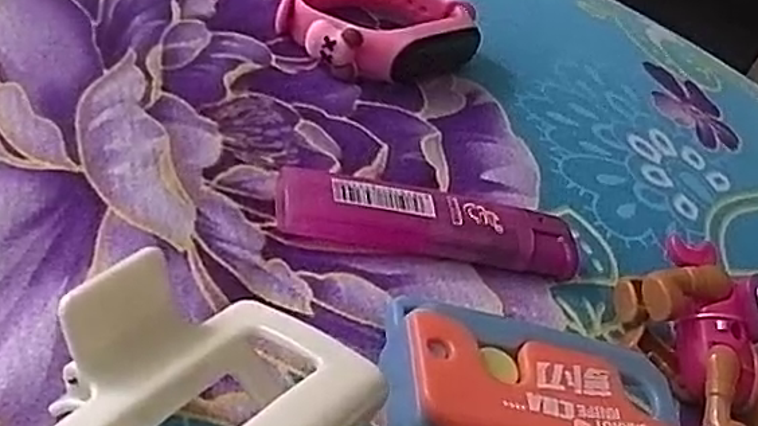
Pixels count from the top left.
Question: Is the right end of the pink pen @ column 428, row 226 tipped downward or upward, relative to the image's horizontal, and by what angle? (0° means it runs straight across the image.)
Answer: 8° downward

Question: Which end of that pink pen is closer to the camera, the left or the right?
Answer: the left end

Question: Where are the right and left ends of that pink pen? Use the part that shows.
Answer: column 581, row 251 and column 274, row 208

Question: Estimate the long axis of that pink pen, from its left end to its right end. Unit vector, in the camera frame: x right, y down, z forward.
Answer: (0.94, 0.11, 0.31)

